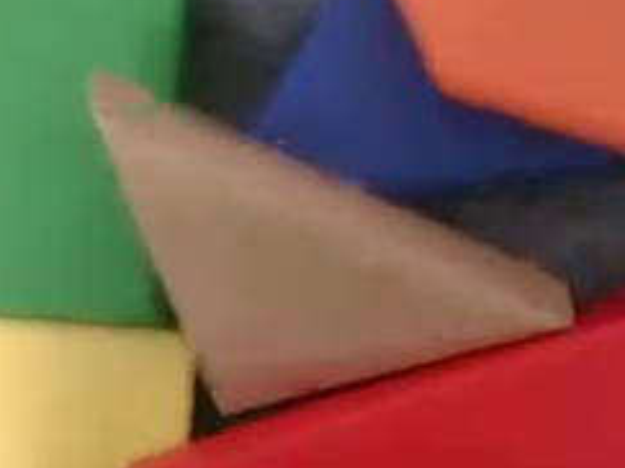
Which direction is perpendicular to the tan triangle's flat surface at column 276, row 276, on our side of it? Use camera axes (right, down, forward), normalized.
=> (-0.01, 0.46, -0.89)
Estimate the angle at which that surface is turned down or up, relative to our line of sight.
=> Down by 29 degrees.
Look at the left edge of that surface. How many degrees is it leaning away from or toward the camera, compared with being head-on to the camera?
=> Away by 3 degrees.
